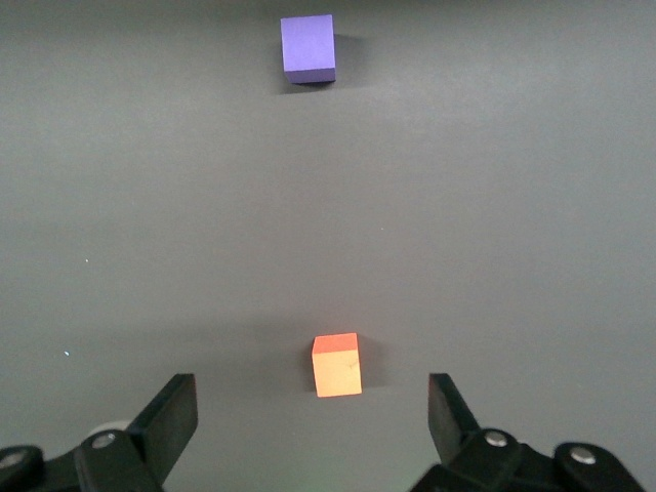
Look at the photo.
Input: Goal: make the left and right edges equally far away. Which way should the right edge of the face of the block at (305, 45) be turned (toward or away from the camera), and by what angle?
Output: turn it away from the camera by 5 degrees
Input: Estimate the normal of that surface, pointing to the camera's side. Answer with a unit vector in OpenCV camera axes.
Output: [-0.03, 0.12, -0.99]
